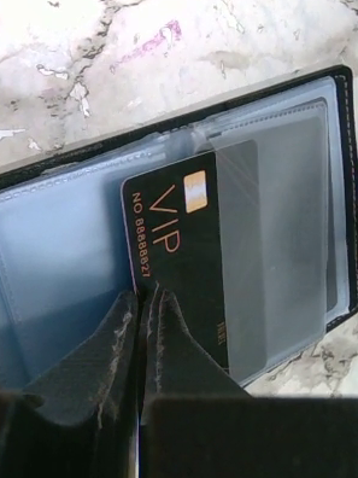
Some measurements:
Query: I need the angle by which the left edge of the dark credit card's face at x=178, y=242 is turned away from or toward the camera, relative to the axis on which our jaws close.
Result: 38° toward the camera.
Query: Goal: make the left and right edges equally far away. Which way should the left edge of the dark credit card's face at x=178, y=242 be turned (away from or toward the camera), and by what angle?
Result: Turn it 40° away from the camera.
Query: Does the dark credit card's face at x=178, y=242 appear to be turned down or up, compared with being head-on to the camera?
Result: Down.
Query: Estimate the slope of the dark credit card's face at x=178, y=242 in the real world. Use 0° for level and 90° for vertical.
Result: 6°.
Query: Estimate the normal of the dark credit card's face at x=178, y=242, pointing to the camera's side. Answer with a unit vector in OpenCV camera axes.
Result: (0.63, 0.22, -0.74)
